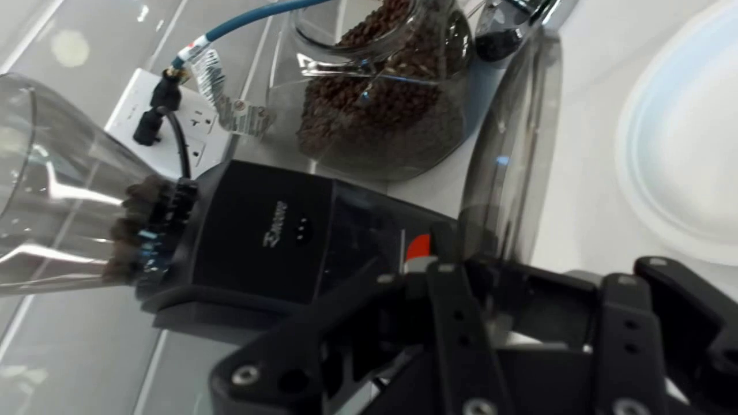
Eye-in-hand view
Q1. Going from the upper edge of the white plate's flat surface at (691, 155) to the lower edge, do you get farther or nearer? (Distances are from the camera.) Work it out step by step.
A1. Normal (right, down, forward): (-0.85, -0.33, -0.40)
Result: nearer

